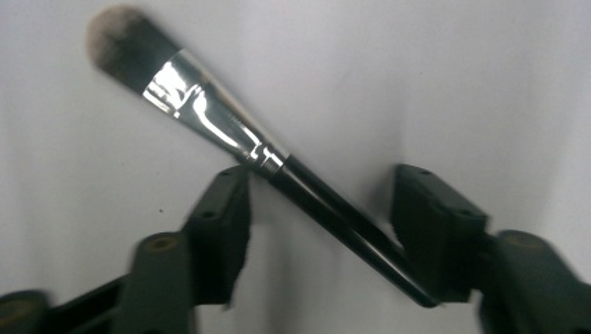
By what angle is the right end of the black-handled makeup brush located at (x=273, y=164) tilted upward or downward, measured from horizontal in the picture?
Down by 40°
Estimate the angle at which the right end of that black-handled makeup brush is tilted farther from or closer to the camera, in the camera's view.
Farther by 5°
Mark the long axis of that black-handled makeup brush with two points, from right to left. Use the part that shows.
(x=438, y=300) and (x=95, y=16)
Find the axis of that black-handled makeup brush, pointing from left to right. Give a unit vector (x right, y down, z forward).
(0.76, 0.64, 0.12)
